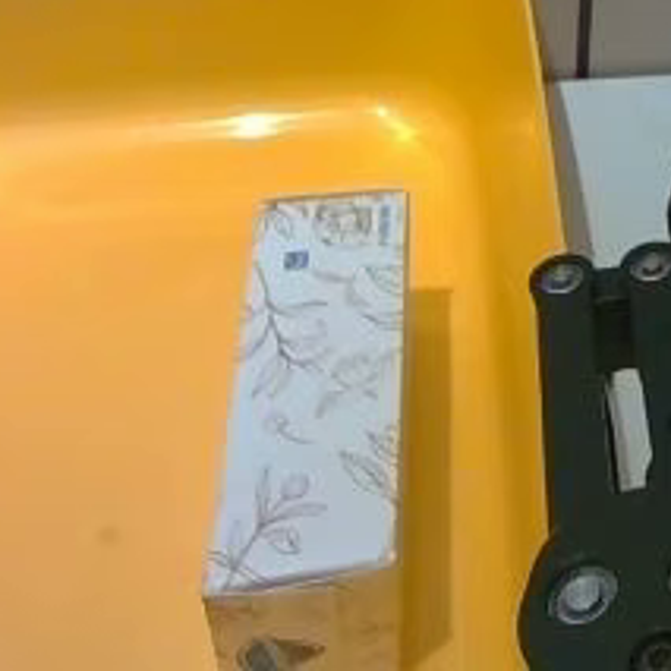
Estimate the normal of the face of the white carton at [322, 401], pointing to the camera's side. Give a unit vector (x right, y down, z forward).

(-0.11, -0.56, -0.82)

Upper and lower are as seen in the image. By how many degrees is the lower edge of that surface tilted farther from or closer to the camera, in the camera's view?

32 deg closer

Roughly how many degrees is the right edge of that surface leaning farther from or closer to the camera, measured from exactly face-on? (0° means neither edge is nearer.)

8 deg closer

